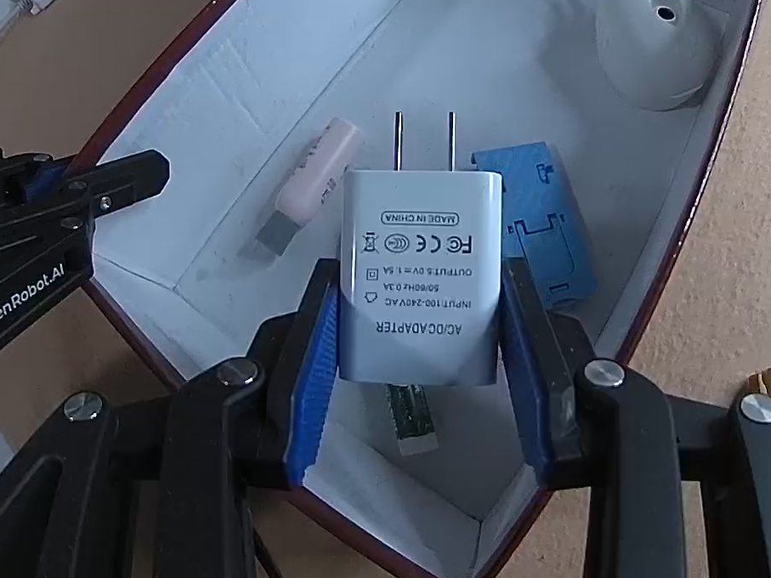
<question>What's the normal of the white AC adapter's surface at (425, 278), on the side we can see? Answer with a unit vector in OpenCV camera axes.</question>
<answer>(-0.12, 0.05, -0.99)</answer>
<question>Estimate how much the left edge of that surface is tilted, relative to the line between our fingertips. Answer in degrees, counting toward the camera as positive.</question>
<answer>-3</answer>
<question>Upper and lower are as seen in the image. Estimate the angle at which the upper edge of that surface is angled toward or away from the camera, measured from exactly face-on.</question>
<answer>Toward by 2 degrees.</answer>
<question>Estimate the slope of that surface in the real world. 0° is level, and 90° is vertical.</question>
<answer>17 degrees.</answer>
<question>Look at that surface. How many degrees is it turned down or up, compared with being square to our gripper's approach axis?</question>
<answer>Up by 28 degrees.</answer>
